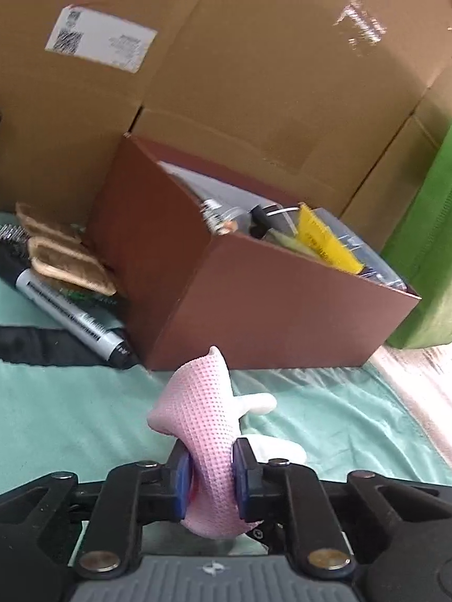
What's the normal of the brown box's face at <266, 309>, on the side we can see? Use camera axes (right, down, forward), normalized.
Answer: (0.44, 0.66, -0.61)
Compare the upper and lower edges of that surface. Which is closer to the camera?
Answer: the upper edge
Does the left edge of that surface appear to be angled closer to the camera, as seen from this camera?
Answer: yes
